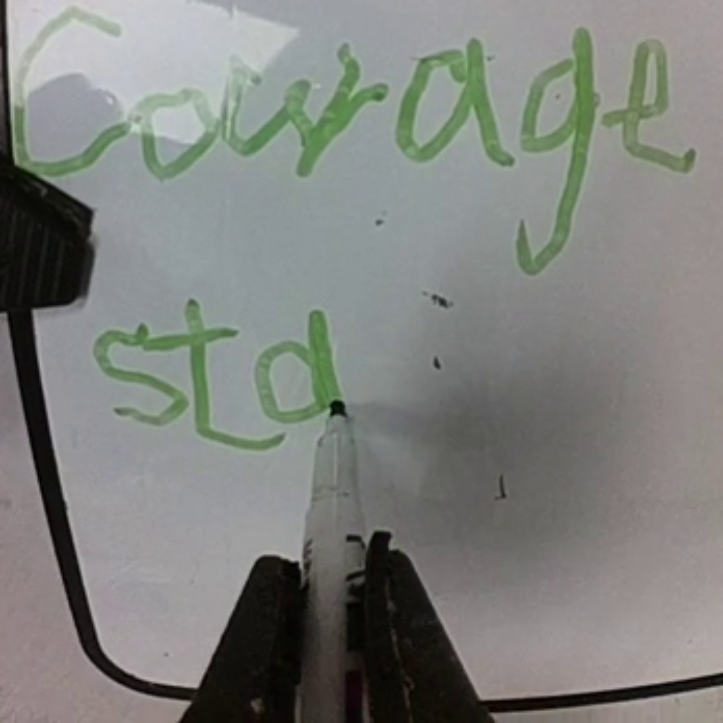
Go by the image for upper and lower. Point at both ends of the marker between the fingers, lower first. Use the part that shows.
(x=330, y=722) and (x=335, y=401)
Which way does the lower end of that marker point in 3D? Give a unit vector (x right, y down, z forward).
[0.03, 0.32, -0.95]
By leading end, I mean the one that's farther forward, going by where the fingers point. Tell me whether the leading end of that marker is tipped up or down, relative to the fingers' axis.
Down
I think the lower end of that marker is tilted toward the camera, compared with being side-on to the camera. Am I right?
Yes
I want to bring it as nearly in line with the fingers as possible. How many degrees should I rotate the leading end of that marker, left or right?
Turn it left by 1°
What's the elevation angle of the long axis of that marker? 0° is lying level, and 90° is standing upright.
40°
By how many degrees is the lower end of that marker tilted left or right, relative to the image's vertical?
Left by 1°
